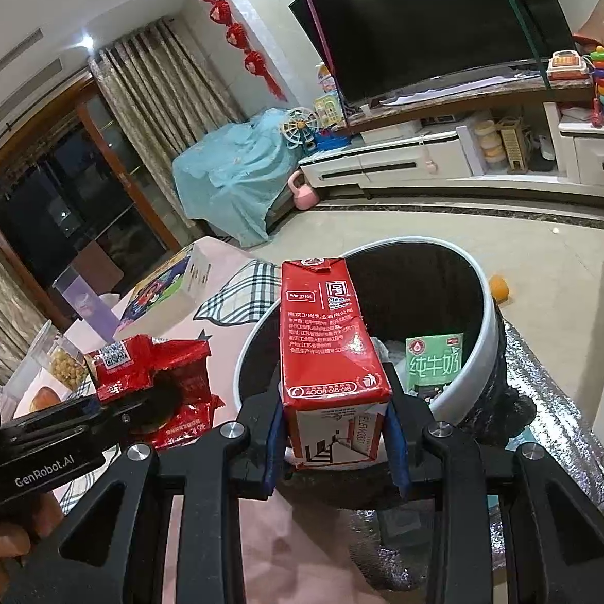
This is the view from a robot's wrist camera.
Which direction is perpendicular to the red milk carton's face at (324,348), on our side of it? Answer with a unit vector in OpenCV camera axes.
x=-0.07, y=-0.81, z=-0.58
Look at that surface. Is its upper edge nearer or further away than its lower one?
further away
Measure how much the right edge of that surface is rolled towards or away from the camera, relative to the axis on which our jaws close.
1 degree towards the camera
